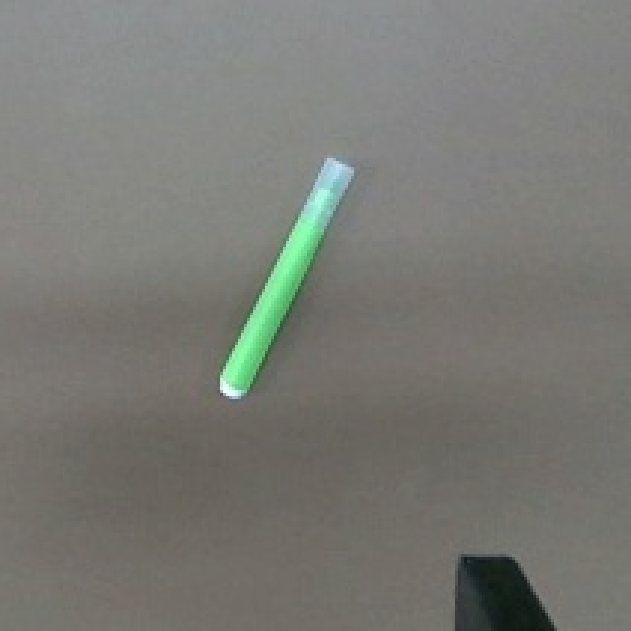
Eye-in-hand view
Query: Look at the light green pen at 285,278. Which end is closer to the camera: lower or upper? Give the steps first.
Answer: Ends: upper 342,163; lower 227,395
Axis, lower to upper (right, down, forward): x=0.44, y=-0.88, z=-0.17
Result: the upper end
